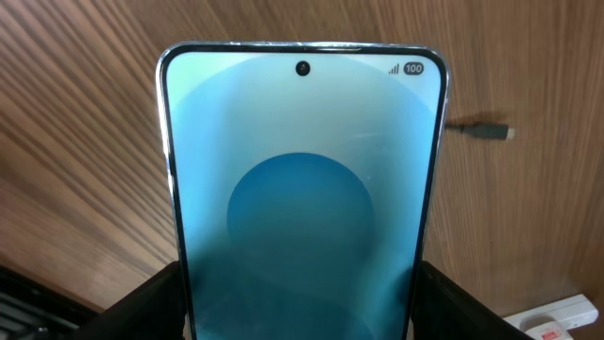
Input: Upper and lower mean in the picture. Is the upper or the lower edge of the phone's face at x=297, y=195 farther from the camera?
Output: lower
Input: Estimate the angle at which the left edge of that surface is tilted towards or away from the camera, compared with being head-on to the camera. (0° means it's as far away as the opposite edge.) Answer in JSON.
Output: {"direction": "away", "degrees": 3}
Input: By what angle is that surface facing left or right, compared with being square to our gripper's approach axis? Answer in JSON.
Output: {"direction": "left", "degrees": 2}
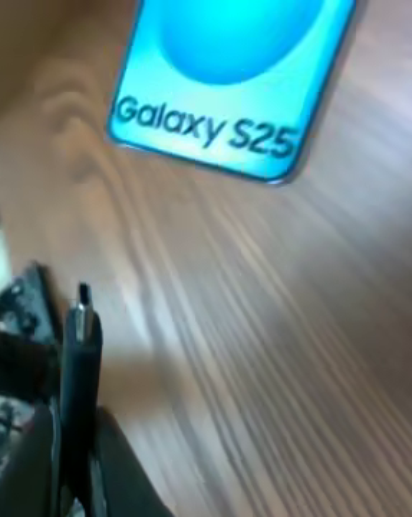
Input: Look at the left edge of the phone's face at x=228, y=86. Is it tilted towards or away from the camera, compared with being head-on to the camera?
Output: away
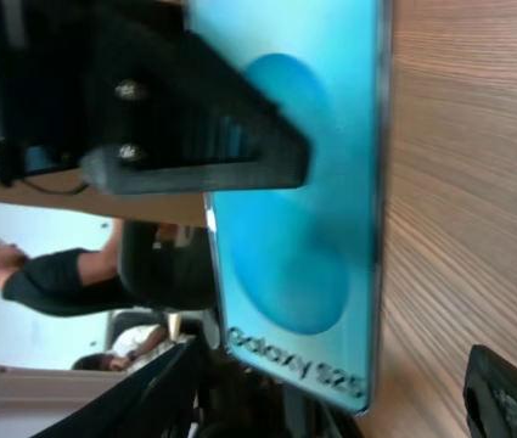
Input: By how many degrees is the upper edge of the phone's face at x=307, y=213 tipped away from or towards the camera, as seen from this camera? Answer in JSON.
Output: {"direction": "towards", "degrees": 20}
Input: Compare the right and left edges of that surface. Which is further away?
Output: left
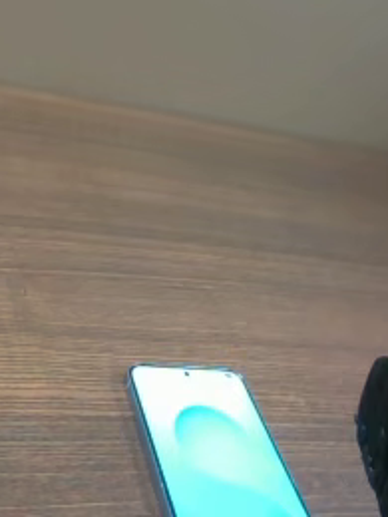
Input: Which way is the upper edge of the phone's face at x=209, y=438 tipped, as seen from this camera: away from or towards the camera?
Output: away
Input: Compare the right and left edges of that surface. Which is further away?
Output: right
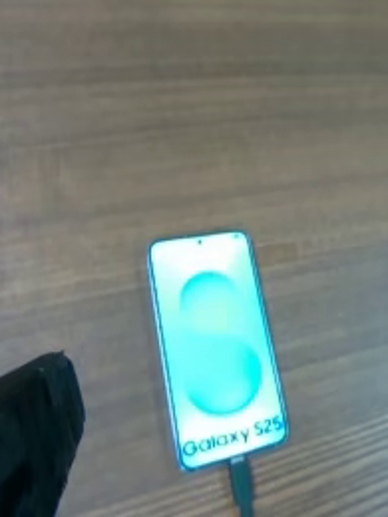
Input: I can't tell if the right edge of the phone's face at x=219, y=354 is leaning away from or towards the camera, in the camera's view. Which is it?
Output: away
